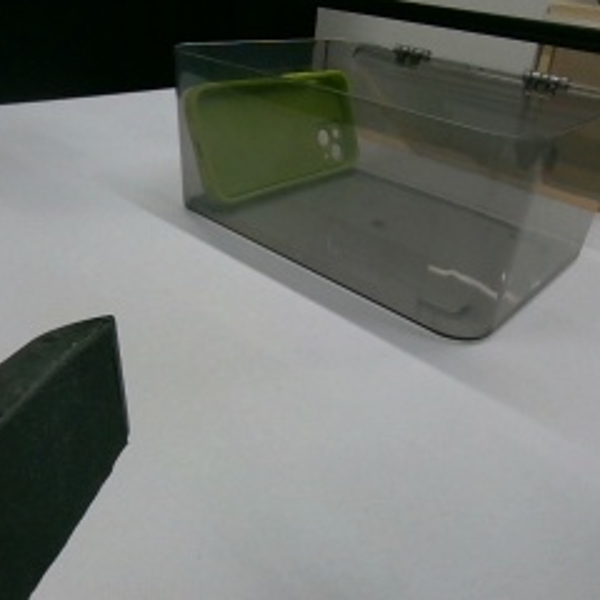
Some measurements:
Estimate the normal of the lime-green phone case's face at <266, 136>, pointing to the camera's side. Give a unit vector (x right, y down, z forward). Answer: x=-0.69, y=0.36, z=-0.63
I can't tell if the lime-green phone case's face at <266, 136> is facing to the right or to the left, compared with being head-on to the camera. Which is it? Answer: to the left
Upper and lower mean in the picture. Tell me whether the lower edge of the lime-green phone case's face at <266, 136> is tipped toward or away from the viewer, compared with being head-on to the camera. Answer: away from the viewer
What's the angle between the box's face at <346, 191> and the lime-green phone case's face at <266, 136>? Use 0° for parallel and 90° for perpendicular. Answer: 1 degree
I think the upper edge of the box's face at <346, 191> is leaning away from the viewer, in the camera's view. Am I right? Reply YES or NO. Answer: NO
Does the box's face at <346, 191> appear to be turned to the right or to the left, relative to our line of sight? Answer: to the left
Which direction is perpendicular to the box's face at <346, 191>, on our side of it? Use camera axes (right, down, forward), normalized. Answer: x=-0.68, y=0.36, z=-0.64
